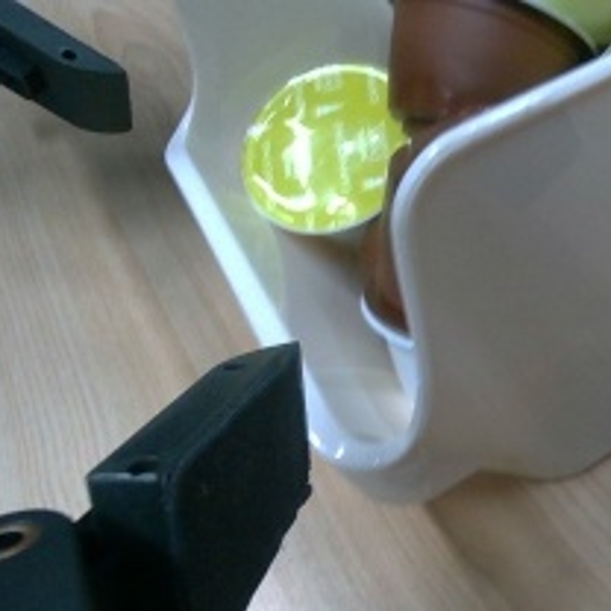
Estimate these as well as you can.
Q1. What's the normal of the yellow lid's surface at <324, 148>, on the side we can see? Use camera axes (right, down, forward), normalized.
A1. x=-0.44, y=-0.34, z=-0.83

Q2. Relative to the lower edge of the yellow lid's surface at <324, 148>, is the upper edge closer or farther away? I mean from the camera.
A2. farther away

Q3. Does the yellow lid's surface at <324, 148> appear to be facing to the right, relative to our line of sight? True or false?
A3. false

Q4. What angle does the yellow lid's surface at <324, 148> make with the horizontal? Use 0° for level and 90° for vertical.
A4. 21 deg

